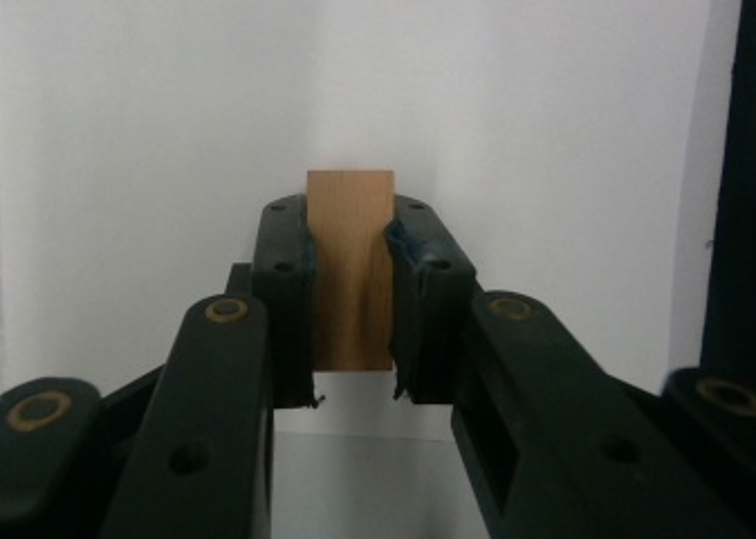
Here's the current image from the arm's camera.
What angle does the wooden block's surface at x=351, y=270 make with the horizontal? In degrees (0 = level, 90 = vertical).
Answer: 5°
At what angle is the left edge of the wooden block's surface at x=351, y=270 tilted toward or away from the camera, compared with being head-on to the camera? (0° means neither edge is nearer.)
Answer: Toward by 6°
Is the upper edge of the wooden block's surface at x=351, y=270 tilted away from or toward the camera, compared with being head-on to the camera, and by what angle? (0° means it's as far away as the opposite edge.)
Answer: Toward by 10°
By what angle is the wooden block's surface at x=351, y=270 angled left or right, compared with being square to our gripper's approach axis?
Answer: Right by 3°
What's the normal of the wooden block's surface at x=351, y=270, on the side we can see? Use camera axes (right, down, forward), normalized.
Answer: [0.16, 0.17, -0.97]
